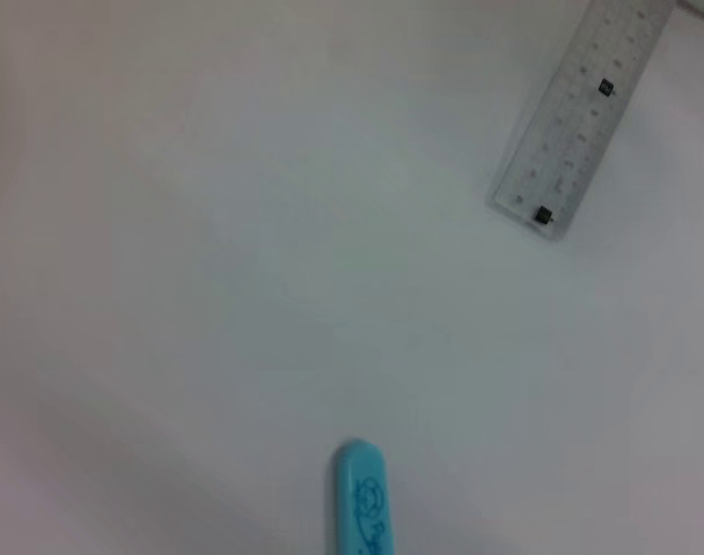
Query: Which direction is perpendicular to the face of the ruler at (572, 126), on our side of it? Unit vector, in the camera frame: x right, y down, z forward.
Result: x=0.33, y=-0.06, z=-0.94
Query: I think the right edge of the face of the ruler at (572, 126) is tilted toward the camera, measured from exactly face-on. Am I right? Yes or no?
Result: No
